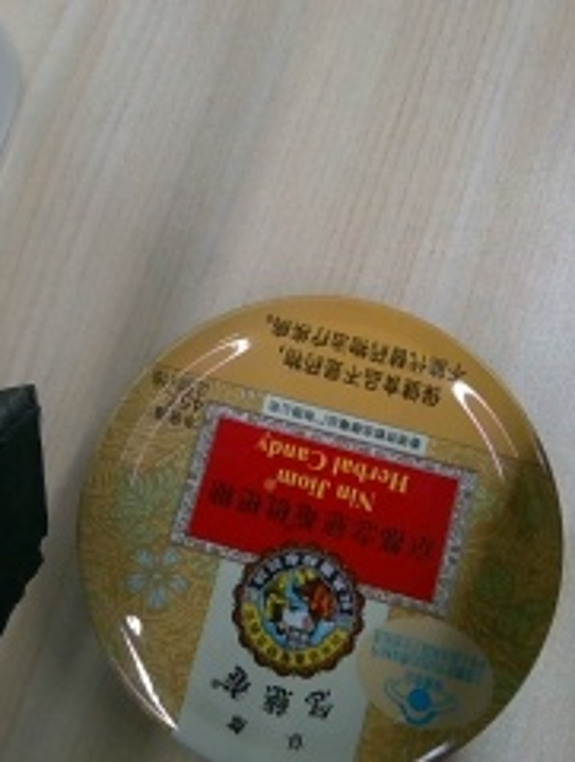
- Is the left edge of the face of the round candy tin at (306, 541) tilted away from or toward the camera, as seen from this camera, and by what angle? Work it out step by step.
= Normal (right, down, forward): [0.03, -0.16, -0.99]
Result: toward by 3 deg
